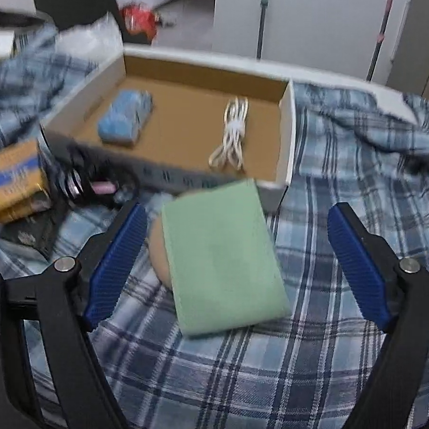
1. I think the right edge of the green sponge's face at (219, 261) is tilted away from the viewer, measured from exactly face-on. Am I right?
No.
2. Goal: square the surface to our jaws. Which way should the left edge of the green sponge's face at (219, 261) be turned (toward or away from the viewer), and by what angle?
Turn it toward the viewer by 12 degrees.
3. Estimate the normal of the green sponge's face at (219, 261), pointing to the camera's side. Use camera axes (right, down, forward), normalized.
(-0.27, -0.25, -0.93)
